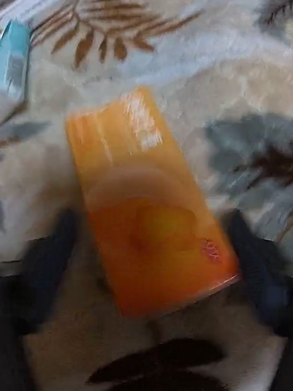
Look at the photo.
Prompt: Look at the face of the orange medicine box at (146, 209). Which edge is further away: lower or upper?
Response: upper

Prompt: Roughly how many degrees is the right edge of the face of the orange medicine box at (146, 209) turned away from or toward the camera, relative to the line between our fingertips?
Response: toward by 7 deg

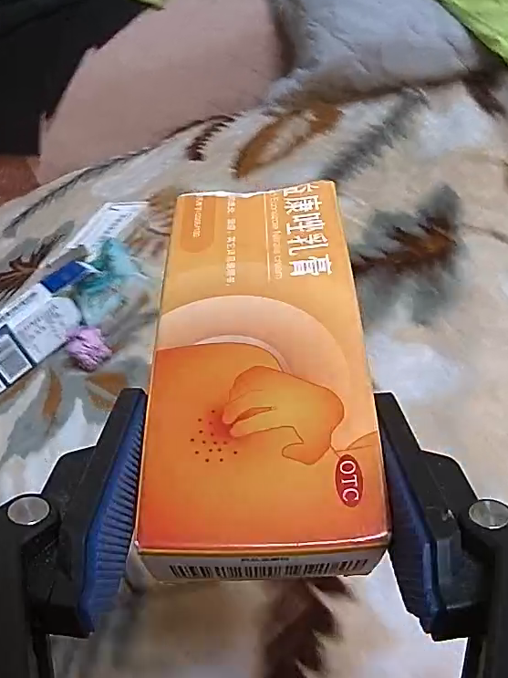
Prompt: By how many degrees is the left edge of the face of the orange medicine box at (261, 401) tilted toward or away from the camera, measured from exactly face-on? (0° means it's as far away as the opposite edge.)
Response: away by 5 deg

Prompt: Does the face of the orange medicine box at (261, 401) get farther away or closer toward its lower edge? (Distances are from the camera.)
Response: closer

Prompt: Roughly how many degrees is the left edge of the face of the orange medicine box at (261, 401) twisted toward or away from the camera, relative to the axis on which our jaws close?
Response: away by 5 deg

